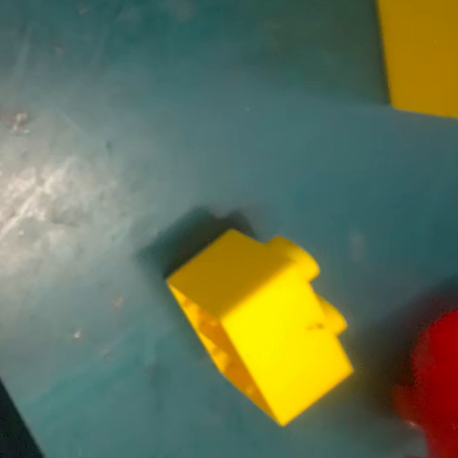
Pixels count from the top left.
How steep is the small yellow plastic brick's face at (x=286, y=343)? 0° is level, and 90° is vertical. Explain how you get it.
Normal (right, down, forward): x=0.65, y=0.35, z=-0.68
Up: x=0.66, y=0.40, z=-0.64
Result: 4°.
